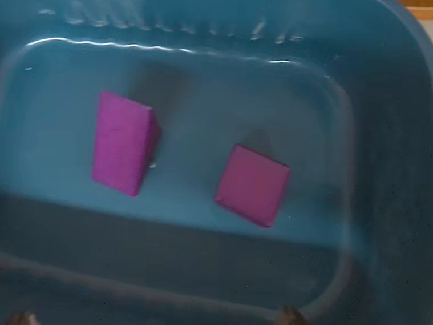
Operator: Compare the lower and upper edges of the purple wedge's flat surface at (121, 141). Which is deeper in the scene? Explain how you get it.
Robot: Normal (right, down, forward): [-0.16, 0.49, -0.86]
Result: the lower edge
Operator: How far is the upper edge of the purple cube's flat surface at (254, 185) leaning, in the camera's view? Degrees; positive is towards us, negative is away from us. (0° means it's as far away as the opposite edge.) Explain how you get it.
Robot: Normal (right, down, forward): [0.05, -0.14, -0.99]
Result: -5
